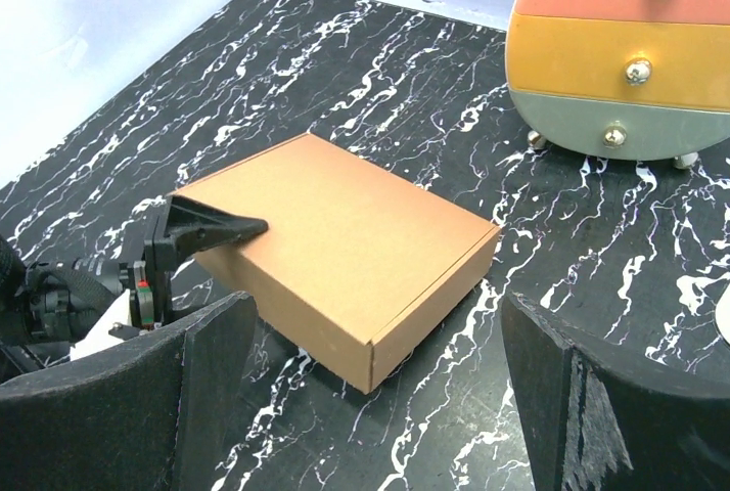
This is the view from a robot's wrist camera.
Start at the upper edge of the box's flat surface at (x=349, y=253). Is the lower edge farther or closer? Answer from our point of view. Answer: closer
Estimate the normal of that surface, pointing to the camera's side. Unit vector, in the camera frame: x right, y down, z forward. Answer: x=0.00, y=-0.73, z=-0.68
